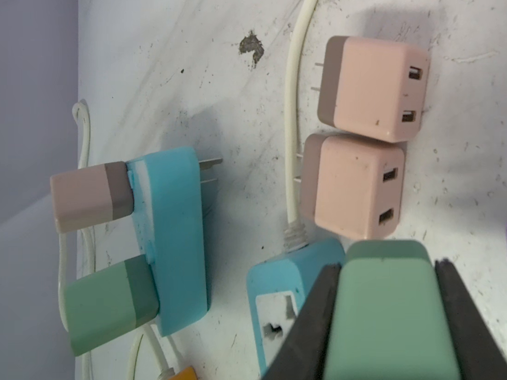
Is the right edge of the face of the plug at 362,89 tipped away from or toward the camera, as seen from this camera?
Toward.

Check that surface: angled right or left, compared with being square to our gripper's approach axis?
Left.

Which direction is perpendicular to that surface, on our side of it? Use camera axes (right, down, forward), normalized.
[-0.82, 0.15, -0.56]

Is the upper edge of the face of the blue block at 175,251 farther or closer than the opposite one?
Closer.

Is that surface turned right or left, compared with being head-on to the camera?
Right.

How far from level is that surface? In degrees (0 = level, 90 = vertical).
80 degrees.

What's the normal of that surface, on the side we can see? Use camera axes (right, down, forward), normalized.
[0.38, 0.38, -0.84]

